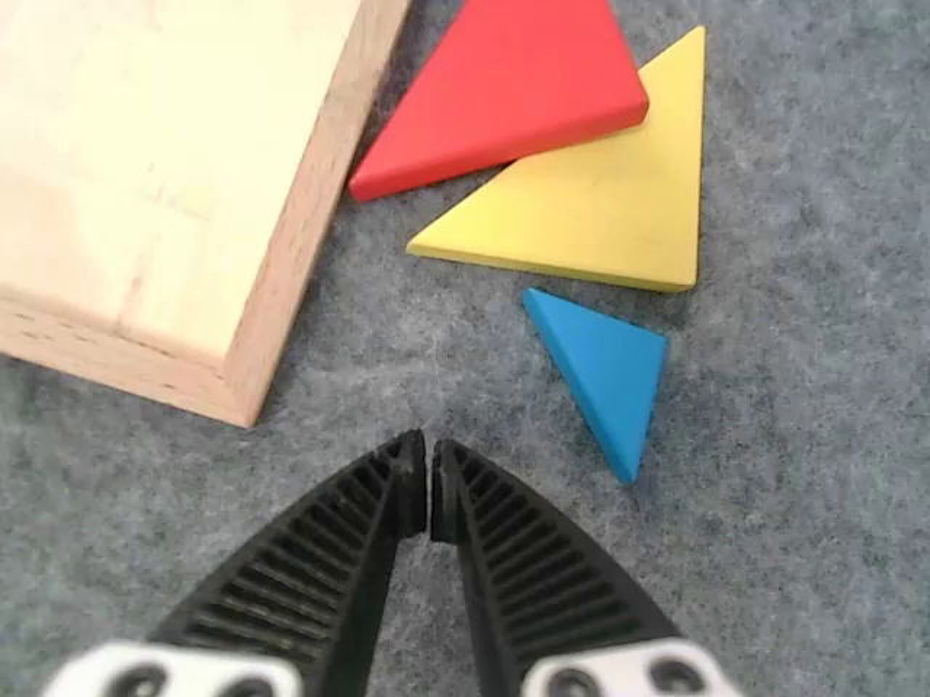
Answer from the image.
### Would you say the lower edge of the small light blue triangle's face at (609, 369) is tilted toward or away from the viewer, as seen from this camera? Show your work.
Normal (right, down, forward): [0.20, -0.21, -0.96]
Result: toward

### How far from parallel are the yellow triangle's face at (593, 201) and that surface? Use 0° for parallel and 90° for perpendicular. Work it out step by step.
Normal (right, down, forward): [0.18, -0.15, -0.97]
Other normal: [0.20, -0.21, -0.96]
Result: 4 degrees

